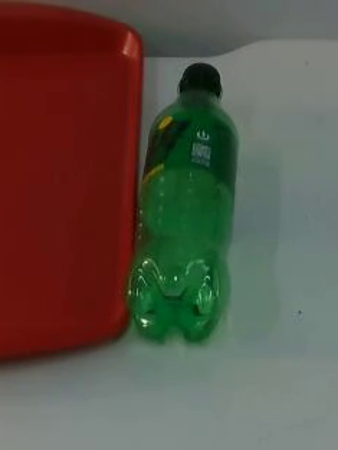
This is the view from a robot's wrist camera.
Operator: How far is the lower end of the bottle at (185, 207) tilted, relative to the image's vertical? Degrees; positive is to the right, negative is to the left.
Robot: -5
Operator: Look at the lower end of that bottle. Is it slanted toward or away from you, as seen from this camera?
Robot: Toward.
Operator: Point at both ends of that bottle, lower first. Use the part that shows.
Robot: (173, 341) and (198, 63)
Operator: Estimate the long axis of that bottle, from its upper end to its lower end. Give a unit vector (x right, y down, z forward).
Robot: x=-0.07, y=0.73, z=-0.68
